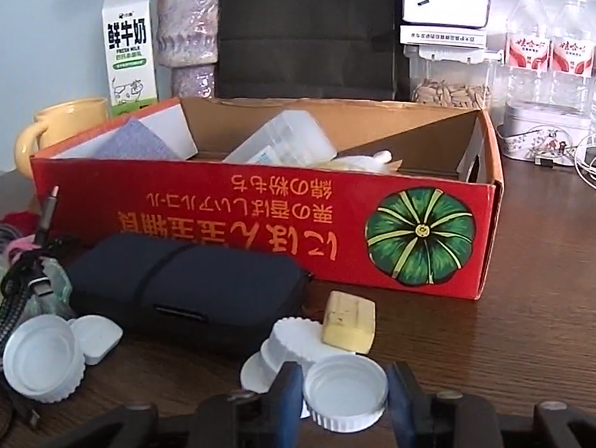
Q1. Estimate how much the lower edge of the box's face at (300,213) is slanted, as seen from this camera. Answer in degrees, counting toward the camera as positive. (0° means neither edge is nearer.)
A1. -26

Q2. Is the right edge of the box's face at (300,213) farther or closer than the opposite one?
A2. Closer

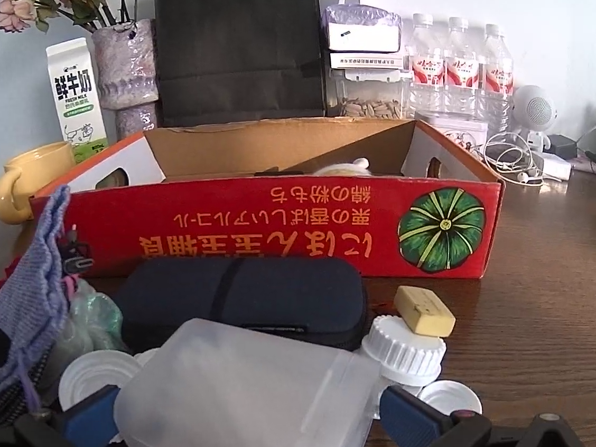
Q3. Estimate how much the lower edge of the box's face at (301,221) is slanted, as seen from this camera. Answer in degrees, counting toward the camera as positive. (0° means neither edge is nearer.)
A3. -27

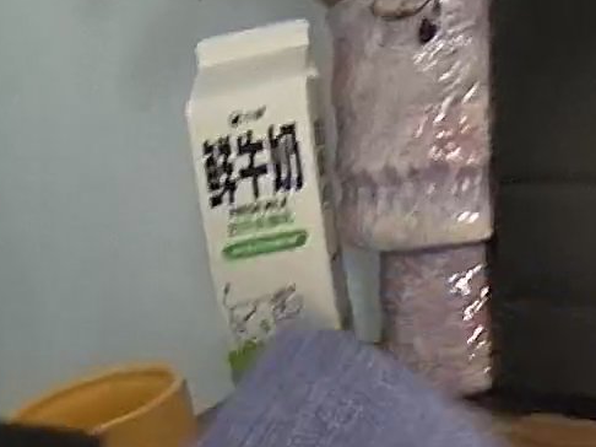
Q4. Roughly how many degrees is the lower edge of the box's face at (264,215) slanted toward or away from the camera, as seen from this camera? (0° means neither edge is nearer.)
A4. Away from the camera by 7°

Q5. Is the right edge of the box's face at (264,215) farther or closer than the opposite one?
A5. Closer

